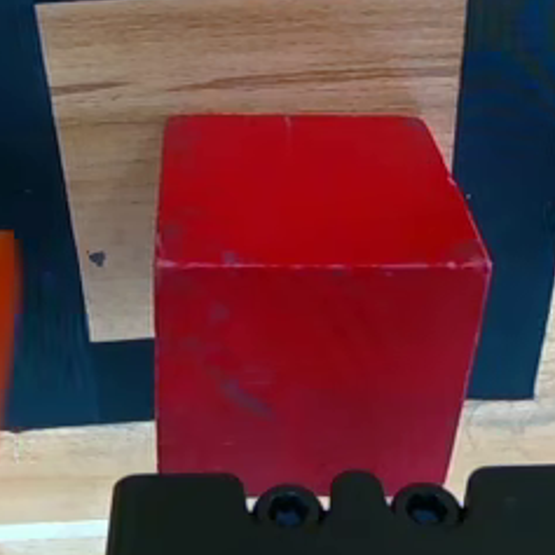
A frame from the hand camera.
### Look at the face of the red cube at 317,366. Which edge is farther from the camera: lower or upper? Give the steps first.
Normal (right, down, forward): [0.05, 0.55, -0.84]
Result: The lower edge

